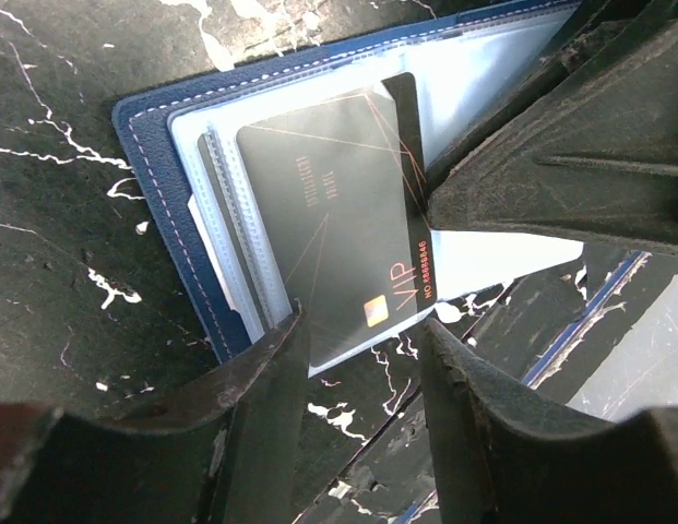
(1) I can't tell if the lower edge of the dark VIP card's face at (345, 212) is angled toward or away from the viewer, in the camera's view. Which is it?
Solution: Away from the viewer.
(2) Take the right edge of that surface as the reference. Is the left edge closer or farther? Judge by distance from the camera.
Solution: Closer.
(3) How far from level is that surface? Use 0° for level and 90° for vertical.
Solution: 1°.
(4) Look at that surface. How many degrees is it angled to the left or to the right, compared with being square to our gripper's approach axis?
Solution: 31° to the right.
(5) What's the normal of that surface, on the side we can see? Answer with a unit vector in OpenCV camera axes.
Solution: x=0.44, y=0.40, z=-0.80
